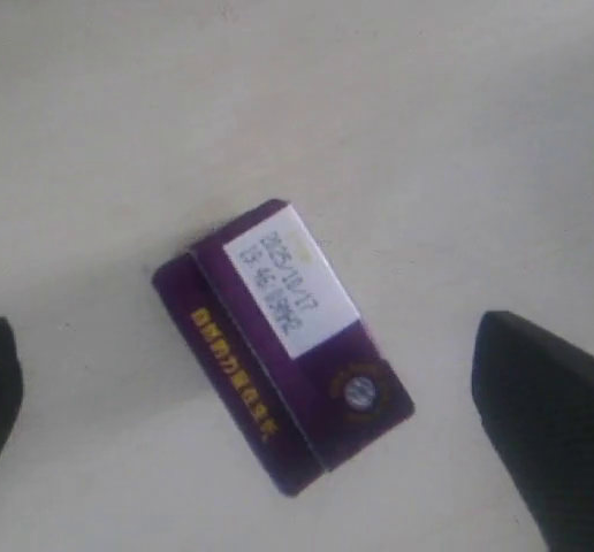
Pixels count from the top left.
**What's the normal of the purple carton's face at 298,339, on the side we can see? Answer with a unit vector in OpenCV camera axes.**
(0.16, 0.01, -0.99)

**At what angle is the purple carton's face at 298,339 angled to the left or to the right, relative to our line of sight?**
To the right by 9 degrees

